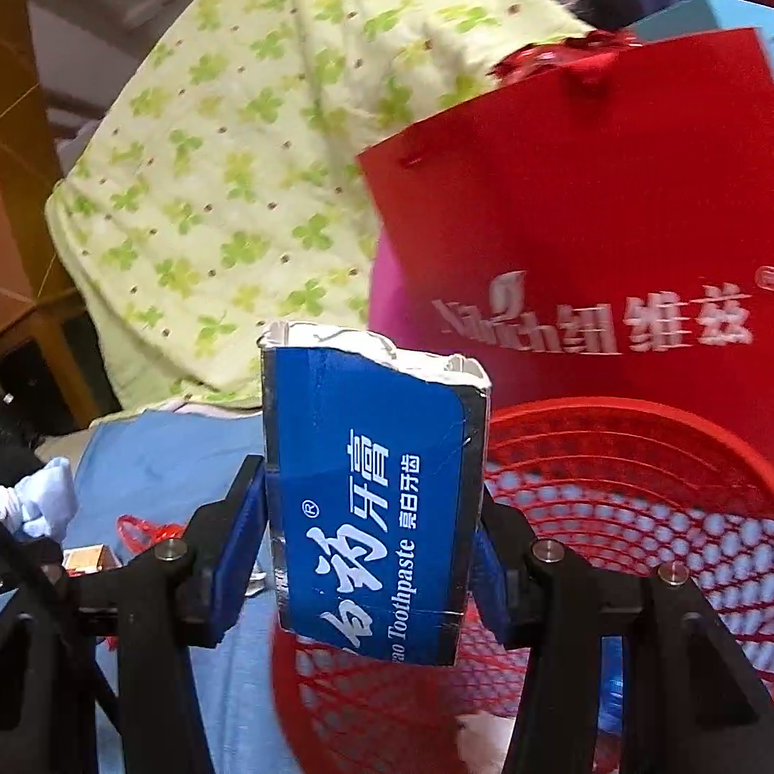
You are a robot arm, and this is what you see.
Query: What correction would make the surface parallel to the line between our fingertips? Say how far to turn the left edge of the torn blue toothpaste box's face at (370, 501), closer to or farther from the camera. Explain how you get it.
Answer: Normal (right, down, forward): x=-0.23, y=0.20, z=-0.95
Line between the fingertips: x=1.00, y=0.00, z=0.08
Result: Turn it closer to the camera by 18°.
